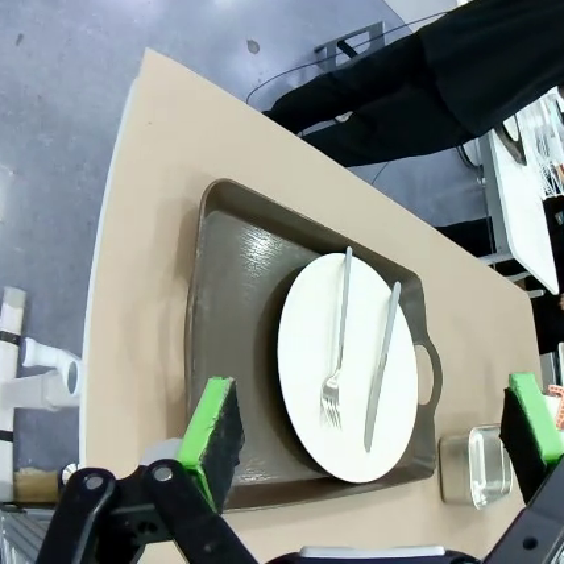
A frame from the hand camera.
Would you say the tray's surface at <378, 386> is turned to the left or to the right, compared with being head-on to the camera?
to the right
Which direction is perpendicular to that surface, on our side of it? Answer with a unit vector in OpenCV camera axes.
x=0.64, y=-0.21, z=-0.74
